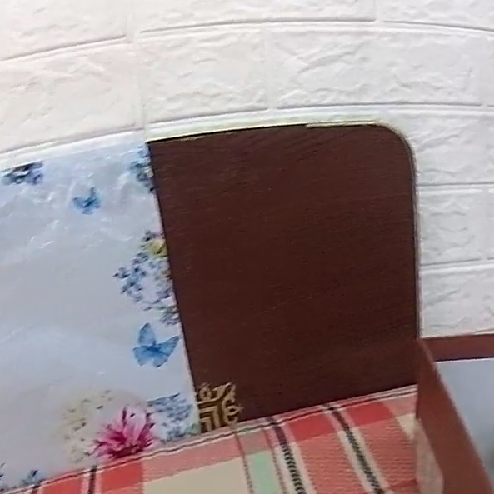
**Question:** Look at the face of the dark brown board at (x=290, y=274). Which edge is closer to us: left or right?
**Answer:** Left

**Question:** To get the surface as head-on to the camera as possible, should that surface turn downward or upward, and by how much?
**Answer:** Turn it 11 degrees up

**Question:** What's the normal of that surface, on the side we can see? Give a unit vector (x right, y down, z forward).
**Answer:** (0.22, 0.14, -0.97)

